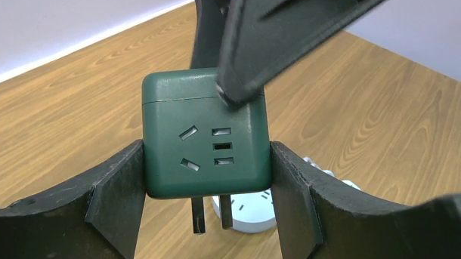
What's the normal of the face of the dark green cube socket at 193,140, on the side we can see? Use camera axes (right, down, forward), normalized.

x=0.02, y=-0.11, z=-0.99

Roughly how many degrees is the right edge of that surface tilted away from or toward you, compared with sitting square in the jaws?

0 deg

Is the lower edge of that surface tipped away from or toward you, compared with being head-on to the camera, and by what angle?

4 deg toward

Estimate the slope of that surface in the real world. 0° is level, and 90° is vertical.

34 deg

